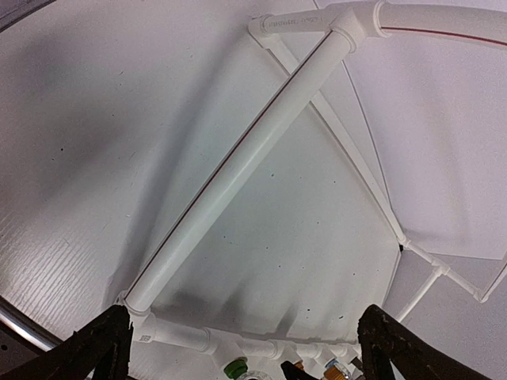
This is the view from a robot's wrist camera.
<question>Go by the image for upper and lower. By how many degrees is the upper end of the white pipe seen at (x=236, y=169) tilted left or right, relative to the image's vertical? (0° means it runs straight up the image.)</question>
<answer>38 degrees right</answer>
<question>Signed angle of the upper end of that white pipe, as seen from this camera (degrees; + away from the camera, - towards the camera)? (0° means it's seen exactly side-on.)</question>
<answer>-4</answer>
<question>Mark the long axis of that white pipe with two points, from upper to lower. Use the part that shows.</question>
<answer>(x=344, y=32) and (x=131, y=309)</answer>
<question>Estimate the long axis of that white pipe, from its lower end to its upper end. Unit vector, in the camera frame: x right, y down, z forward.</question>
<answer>x=0.61, y=-0.79, z=-0.06</answer>
